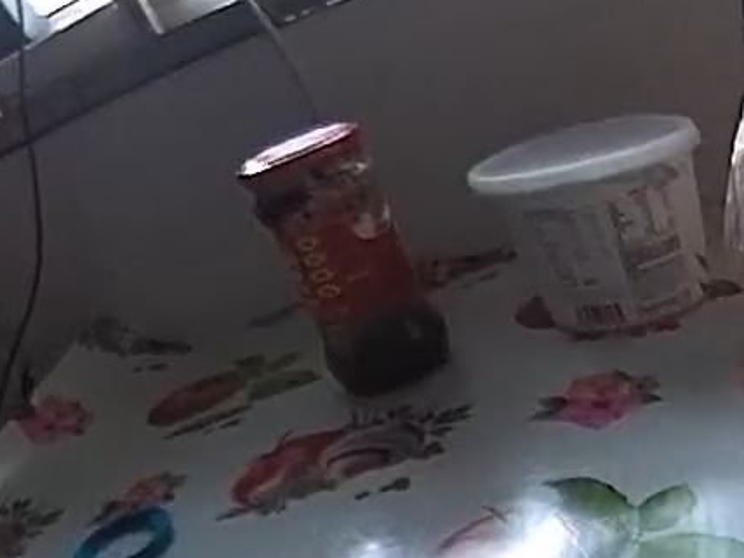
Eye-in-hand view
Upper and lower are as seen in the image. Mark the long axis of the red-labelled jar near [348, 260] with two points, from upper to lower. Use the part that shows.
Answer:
[290, 136] and [403, 386]
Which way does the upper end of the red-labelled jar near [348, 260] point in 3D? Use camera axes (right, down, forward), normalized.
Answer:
x=-0.37, y=-0.89, z=-0.25
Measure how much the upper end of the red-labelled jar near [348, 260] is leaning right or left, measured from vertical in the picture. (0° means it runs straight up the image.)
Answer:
24° left
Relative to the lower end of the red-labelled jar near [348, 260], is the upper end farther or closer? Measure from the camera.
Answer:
closer
